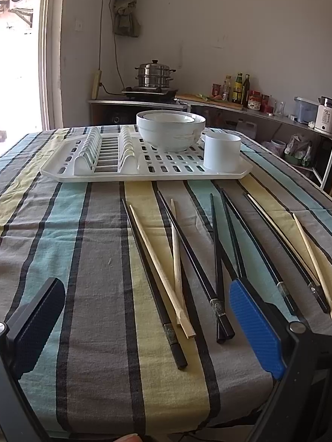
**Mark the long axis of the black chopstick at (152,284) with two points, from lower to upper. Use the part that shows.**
(183,368) and (124,198)

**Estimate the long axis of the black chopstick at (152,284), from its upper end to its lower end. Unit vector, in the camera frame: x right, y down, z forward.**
x=0.30, y=0.56, z=-0.77

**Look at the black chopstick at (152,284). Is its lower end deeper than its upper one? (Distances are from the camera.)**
no

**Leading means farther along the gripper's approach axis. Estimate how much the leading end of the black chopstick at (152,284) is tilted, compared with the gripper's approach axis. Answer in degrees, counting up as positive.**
19

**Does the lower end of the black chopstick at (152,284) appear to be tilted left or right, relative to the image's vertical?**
right

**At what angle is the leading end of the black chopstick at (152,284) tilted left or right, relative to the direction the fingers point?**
14° left

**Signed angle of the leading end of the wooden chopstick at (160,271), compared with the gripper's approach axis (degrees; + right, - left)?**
-18

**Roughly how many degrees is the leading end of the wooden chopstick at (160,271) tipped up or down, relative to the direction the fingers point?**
19° up

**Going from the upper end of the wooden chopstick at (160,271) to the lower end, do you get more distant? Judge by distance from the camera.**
no

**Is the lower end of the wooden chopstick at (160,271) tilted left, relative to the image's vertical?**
no

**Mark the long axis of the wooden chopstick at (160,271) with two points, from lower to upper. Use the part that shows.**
(191,336) and (129,205)

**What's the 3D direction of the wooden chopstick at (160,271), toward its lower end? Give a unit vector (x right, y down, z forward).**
x=0.36, y=0.56, z=-0.75

